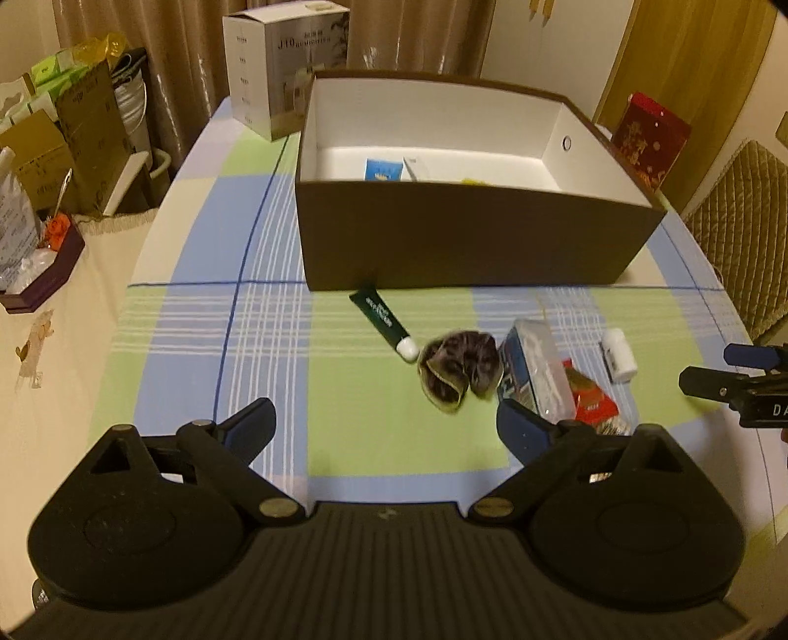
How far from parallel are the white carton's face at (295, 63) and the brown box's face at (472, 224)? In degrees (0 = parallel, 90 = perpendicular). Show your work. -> Normal (right, down, forward): (0.69, 0.65, -0.32)
Other normal: (0.11, 0.85, -0.52)
Result: 38°
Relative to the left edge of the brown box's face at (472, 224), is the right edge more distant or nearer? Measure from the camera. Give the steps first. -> Normal (right, down, forward): (0.11, 0.85, -0.52)
Result: More distant
